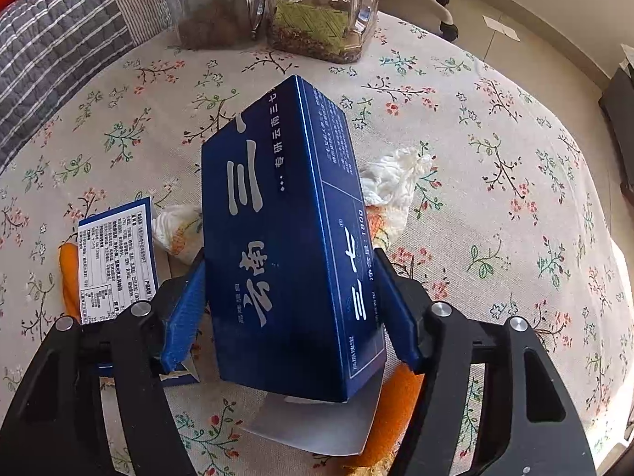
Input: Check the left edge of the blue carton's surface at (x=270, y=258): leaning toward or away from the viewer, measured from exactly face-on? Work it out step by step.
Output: Normal (right, down, forward): [-0.50, -0.04, -0.86]
Result: away
